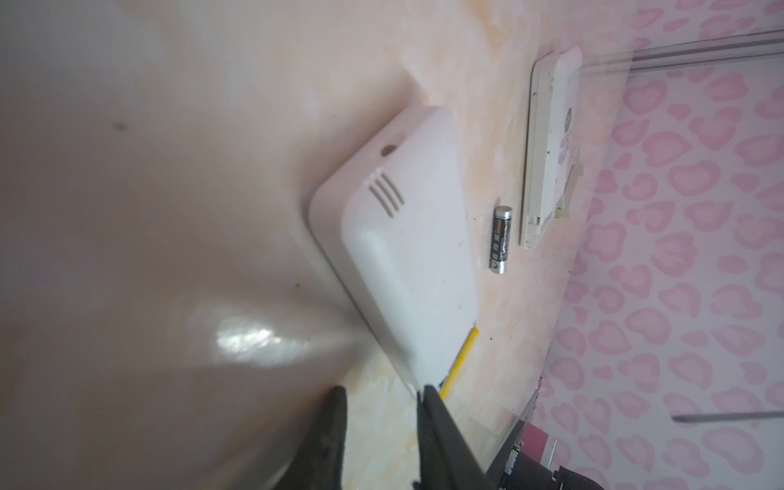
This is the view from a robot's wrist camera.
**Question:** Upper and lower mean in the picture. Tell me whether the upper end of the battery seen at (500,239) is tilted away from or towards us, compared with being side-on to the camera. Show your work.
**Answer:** Ends: upper (503,205); lower (497,273)
Axis, lower to upper (right, down, forward): (-0.08, -0.89, -0.45)
Result: Towards us

